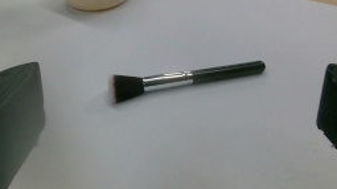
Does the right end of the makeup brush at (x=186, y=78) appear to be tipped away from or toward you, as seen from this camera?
Away from me
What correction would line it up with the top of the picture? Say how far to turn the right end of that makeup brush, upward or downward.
Turn it downward by 9°
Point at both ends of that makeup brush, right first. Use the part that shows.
(x=265, y=66) and (x=111, y=89)
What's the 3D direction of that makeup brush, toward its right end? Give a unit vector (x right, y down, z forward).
(0.97, -0.15, 0.17)
